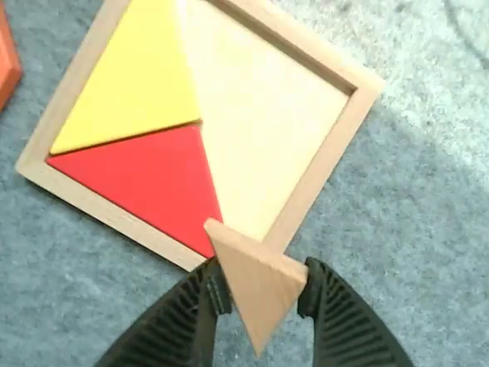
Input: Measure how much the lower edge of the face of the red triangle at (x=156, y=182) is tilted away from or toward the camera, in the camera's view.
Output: 4 degrees away.
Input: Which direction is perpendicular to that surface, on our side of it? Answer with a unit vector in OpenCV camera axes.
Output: (-0.01, 0.07, -1.00)
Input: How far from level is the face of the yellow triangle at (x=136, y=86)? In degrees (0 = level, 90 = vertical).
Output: 1 degree.
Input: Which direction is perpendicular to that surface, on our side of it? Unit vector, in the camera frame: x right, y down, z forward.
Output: (-0.03, 0.05, -1.00)
